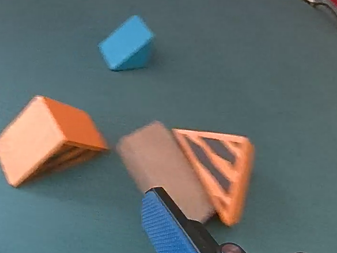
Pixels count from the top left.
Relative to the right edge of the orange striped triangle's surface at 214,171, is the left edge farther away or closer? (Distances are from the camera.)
Farther away.
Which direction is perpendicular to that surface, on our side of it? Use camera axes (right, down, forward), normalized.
x=-0.47, y=-0.15, z=-0.87
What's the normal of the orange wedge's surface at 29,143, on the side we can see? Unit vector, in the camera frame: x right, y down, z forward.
x=-0.30, y=-0.17, z=-0.94
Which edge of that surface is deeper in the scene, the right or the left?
Left.
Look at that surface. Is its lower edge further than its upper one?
No.
